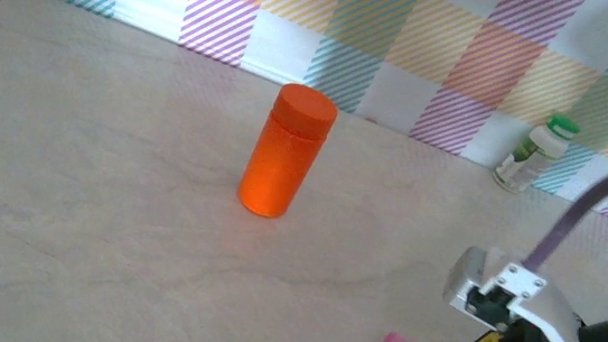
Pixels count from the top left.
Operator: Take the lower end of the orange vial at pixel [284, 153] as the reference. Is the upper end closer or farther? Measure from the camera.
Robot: Closer.
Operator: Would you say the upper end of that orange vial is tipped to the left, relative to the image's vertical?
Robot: No.
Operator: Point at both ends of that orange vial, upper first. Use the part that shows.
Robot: [315, 89] and [256, 213]
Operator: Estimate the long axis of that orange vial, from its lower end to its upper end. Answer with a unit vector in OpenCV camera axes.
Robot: [0.41, -0.77, -0.49]
